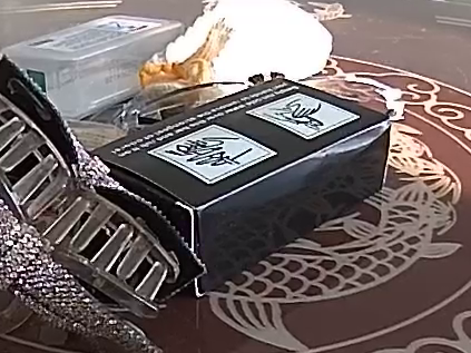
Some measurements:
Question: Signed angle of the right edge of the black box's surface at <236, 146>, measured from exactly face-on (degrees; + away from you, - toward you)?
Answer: 4

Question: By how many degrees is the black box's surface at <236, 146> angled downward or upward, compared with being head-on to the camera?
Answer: 62° upward

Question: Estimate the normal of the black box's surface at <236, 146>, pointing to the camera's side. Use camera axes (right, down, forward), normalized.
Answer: (0.04, -0.86, -0.50)

